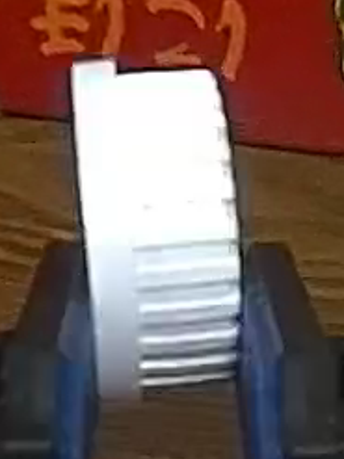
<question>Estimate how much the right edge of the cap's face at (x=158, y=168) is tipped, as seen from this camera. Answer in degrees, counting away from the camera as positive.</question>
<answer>1</answer>
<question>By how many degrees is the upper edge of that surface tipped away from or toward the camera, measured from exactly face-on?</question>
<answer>32° away from the camera</answer>
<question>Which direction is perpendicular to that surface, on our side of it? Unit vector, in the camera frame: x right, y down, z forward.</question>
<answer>x=0.02, y=-0.49, z=-0.87</answer>
